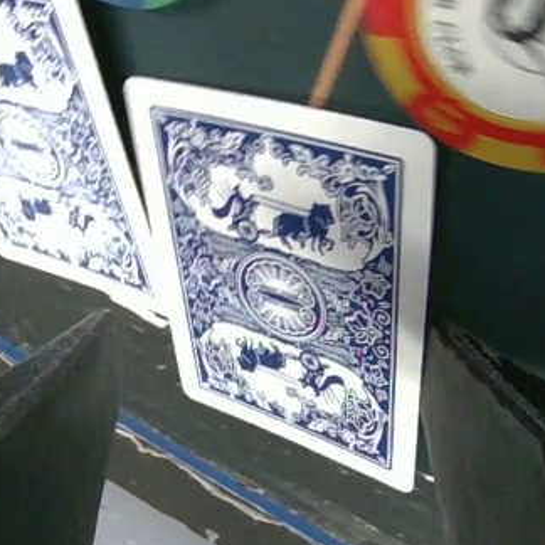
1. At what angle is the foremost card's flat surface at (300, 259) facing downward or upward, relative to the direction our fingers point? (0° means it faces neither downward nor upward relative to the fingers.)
upward by 6 deg
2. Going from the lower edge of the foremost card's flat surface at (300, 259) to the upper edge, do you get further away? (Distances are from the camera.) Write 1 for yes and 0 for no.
0
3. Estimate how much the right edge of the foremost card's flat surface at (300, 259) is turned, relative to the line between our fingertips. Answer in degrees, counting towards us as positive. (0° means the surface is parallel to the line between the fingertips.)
26
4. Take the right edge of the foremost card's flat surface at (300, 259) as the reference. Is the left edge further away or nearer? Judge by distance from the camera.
further away
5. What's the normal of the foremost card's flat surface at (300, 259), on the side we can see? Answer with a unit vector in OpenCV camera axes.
(-0.44, 0.62, -0.65)
